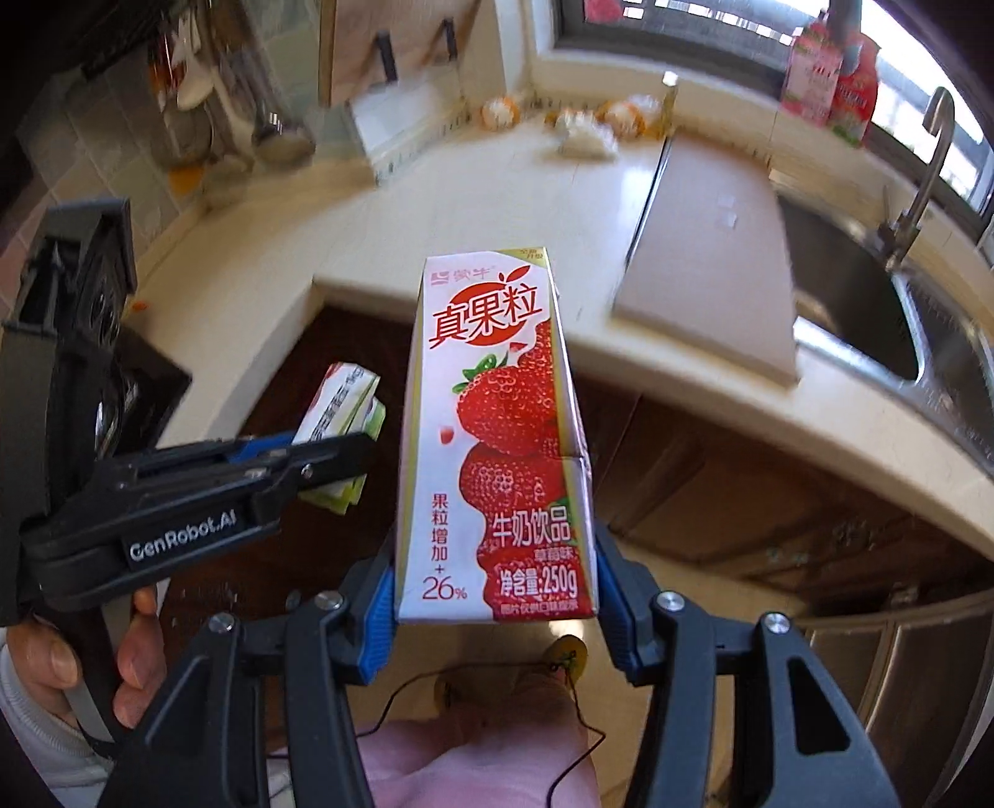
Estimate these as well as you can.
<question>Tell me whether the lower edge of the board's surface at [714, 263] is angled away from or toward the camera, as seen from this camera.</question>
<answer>toward the camera</answer>
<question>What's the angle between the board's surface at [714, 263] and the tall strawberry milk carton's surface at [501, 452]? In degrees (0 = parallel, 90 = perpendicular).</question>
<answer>1°</answer>
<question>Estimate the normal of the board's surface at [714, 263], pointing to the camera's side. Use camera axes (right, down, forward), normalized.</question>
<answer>[-0.10, -0.48, -0.87]</answer>
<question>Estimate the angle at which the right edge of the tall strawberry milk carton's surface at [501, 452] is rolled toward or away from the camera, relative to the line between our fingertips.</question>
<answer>toward the camera by 6°</answer>
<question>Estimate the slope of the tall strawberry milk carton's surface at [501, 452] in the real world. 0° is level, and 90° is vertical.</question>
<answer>2°</answer>
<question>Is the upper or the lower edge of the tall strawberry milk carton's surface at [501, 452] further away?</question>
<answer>the upper edge</answer>
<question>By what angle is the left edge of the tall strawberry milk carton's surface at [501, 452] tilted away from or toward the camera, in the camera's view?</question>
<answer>away from the camera by 6°</answer>
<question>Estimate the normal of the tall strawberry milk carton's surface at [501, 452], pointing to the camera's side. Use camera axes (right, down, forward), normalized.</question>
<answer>[-0.10, -0.50, -0.86]</answer>
